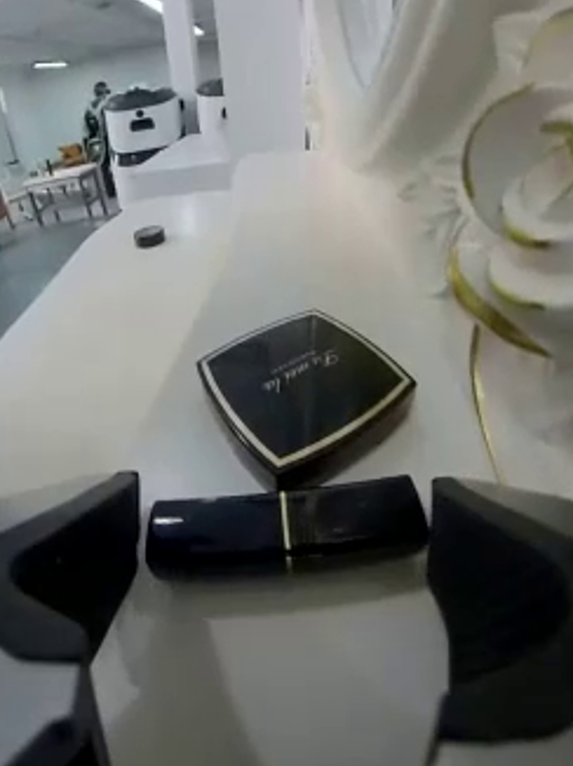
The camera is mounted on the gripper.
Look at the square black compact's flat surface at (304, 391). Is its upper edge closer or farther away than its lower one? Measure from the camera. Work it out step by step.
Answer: Normal (right, down, forward): (-0.04, -0.67, -0.75)
Result: Farther away.
